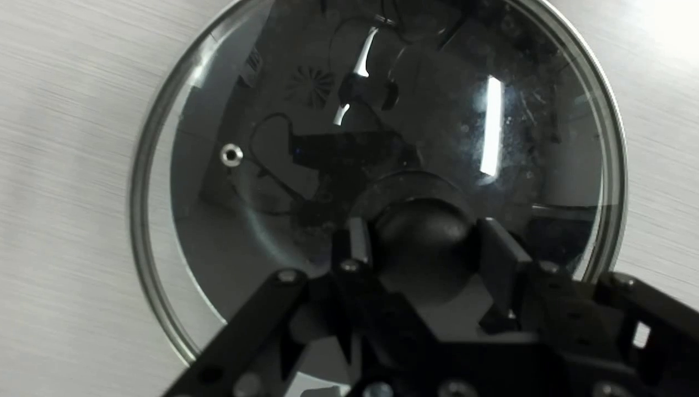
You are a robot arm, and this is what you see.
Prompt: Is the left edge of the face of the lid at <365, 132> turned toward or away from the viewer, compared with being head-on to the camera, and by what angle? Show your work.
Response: Normal (right, down, forward): x=0.09, y=0.15, z=-0.98
Result: Toward the viewer by 7°.

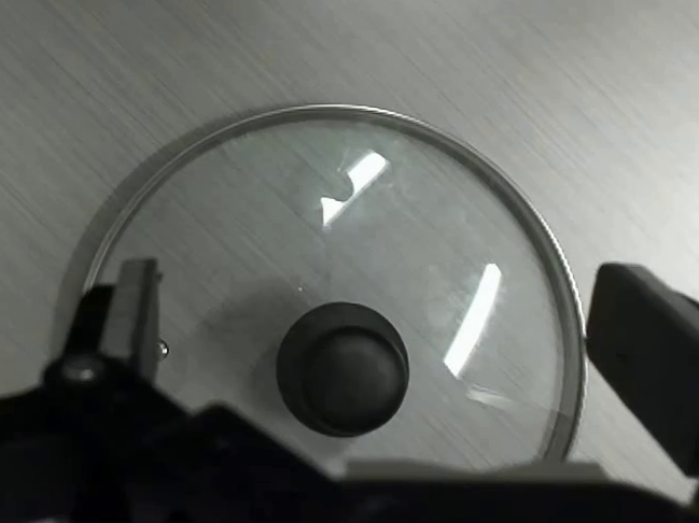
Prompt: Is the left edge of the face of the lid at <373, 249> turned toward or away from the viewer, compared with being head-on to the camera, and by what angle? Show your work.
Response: Normal (right, down, forward): x=0.19, y=0.05, z=-0.98
Result: Toward the viewer by 12°.

